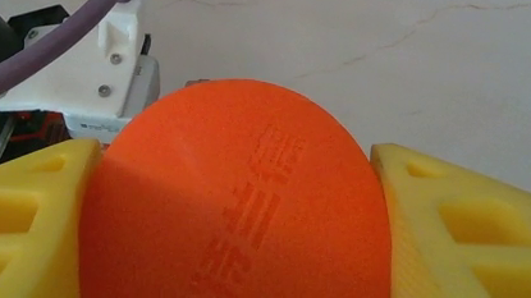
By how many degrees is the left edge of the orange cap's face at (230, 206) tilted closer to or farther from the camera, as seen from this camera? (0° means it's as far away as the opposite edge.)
Closer to the camera by 2 deg.
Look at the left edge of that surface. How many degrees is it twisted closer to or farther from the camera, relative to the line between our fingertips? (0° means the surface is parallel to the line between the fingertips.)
Closer to the camera by 2 deg.
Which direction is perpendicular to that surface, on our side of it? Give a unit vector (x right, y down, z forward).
[0.10, -0.24, -0.97]
